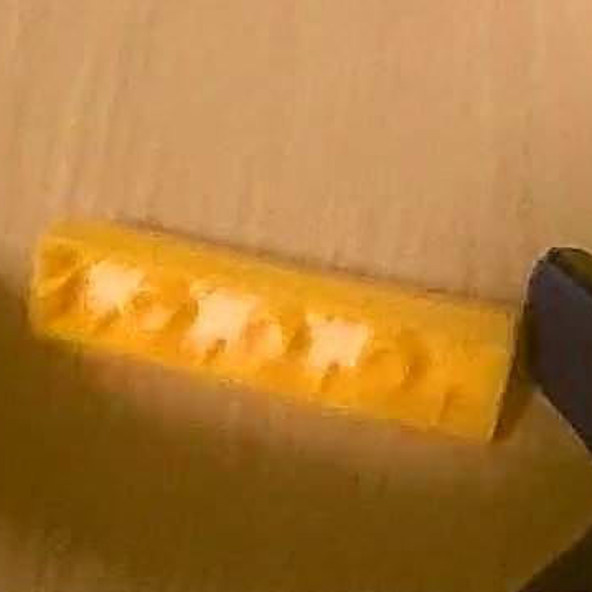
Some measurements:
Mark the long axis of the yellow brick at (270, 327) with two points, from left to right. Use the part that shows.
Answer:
(32, 263) and (509, 382)
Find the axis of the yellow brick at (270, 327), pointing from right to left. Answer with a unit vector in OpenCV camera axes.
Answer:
[-0.95, -0.23, 0.19]
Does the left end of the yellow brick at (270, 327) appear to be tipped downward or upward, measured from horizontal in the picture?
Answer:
Upward
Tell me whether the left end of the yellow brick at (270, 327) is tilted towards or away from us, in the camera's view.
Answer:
Away from us
